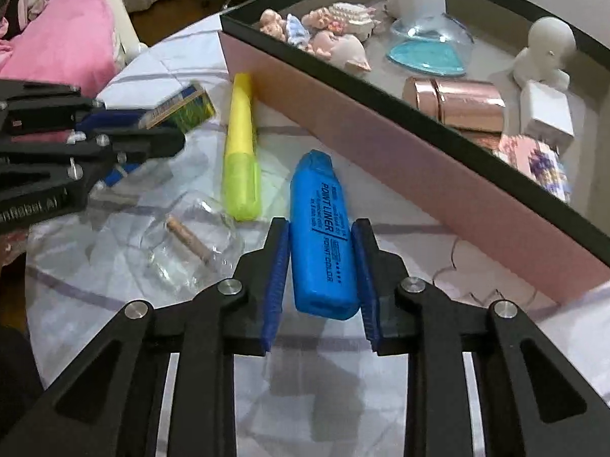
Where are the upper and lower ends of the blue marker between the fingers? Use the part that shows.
(313, 150) and (328, 321)
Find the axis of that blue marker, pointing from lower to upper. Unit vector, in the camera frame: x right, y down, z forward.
(-0.04, -0.86, 0.52)
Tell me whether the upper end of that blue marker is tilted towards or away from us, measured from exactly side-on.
Away.
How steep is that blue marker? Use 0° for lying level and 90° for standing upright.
7°.
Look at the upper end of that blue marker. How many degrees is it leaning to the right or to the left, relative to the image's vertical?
5° left.
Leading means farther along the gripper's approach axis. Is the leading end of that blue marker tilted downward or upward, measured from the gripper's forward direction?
Up.
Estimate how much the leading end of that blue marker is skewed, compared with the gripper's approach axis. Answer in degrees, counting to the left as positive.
5
